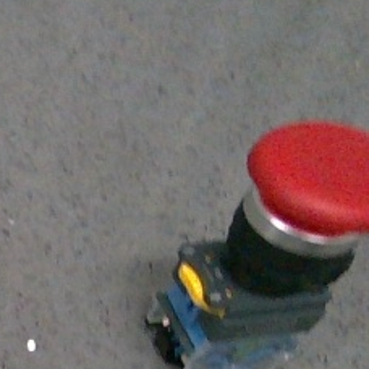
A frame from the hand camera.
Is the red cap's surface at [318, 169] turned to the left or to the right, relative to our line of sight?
to the right
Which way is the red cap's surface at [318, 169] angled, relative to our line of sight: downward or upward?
upward
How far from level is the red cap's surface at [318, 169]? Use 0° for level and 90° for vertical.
6 deg
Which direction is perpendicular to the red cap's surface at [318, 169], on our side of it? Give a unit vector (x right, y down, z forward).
(0.28, -0.72, -0.63)
